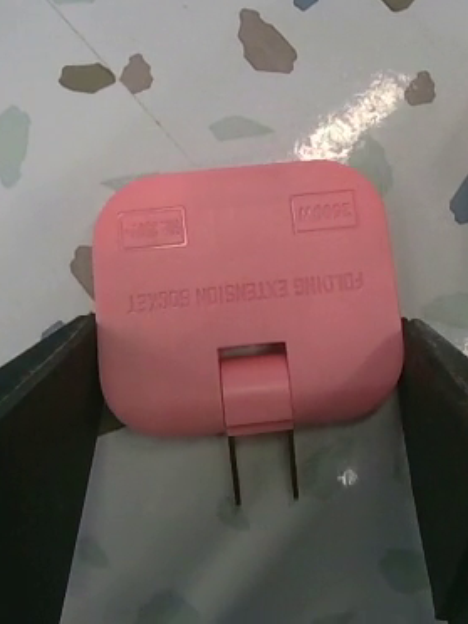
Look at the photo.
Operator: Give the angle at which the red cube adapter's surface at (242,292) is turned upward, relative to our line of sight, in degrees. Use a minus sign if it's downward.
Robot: 6
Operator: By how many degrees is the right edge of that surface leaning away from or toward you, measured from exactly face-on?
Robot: Toward me by 2 deg
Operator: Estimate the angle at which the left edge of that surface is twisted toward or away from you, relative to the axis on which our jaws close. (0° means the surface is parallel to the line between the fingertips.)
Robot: Toward me by 1 deg
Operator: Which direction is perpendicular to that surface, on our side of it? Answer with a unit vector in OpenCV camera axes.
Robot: x=-0.05, y=-0.07, z=-1.00
